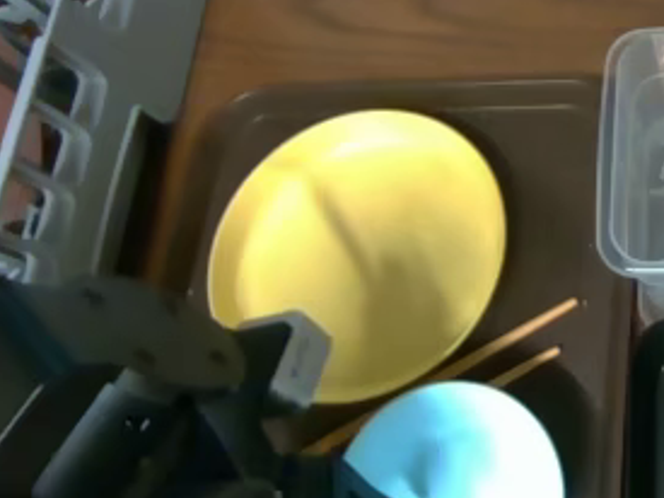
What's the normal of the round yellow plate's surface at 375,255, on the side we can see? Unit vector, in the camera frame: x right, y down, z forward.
(-0.46, -0.35, -0.81)
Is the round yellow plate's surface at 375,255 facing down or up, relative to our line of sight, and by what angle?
22° up.
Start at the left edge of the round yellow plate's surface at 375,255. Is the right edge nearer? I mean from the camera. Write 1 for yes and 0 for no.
1
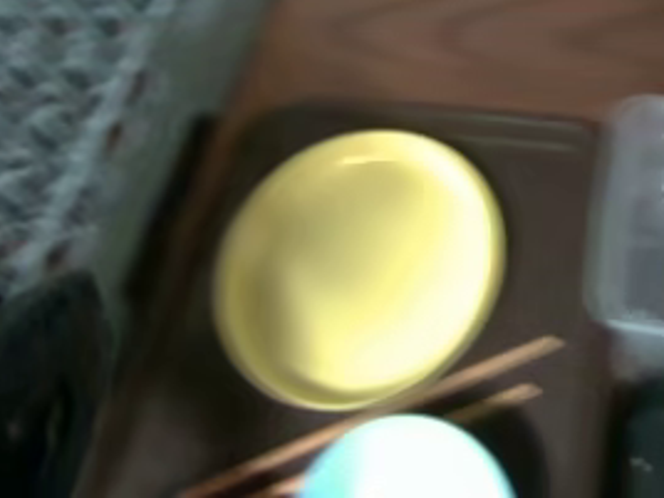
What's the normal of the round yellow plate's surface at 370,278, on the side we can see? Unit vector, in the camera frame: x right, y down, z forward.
(-0.35, -0.37, -0.86)
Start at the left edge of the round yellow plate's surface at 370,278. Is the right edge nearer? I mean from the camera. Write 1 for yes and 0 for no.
1
